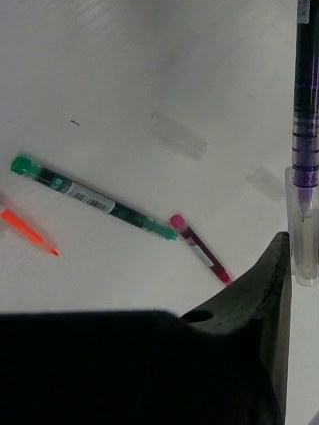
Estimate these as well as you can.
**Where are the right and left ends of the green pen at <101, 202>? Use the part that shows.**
<176, 237> and <13, 161>

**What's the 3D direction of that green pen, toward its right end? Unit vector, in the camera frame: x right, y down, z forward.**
[0.71, 0.39, 0.59]

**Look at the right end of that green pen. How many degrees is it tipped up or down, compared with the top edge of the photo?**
25° down

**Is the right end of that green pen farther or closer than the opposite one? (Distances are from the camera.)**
farther

